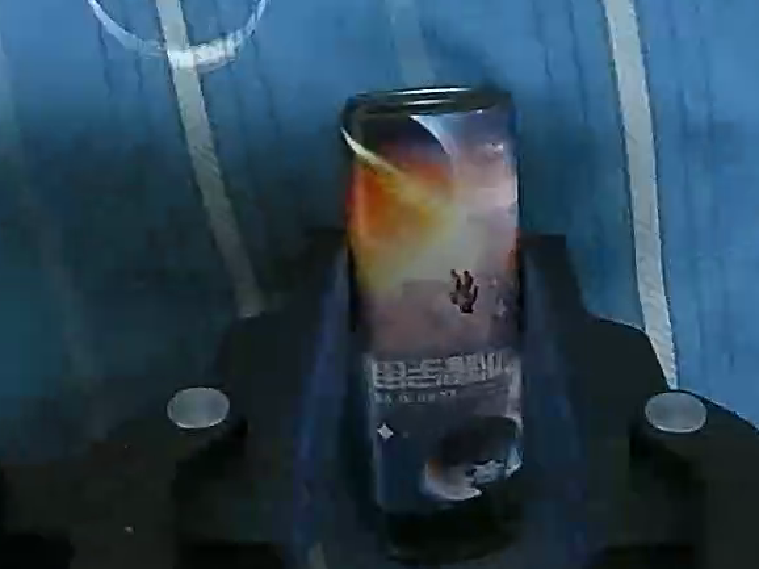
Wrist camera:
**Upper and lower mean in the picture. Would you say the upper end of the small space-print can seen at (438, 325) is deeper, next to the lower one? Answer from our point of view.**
no

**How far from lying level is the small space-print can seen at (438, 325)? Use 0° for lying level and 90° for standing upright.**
3 degrees

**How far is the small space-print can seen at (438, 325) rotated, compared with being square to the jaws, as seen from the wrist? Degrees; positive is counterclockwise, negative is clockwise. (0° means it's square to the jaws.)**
1

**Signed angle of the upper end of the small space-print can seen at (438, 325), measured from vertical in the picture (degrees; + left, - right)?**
0

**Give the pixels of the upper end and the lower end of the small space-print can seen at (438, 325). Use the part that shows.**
(436, 88) and (440, 559)

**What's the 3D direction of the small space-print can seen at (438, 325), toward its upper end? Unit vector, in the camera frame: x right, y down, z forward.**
[-0.02, -0.94, -0.33]

